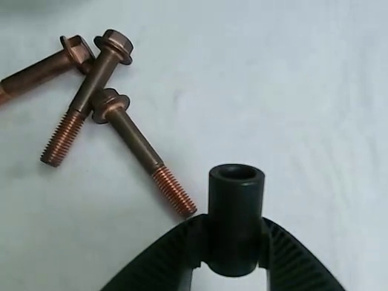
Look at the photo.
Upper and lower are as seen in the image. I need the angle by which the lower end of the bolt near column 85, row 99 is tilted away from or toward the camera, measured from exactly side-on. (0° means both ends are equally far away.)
8 deg toward the camera.

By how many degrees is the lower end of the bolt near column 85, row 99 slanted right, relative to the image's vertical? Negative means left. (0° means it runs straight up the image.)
-30

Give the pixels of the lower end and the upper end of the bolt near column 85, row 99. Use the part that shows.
column 48, row 164 and column 122, row 34

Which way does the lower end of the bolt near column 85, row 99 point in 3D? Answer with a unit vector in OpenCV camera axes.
x=-0.45, y=0.88, z=-0.16

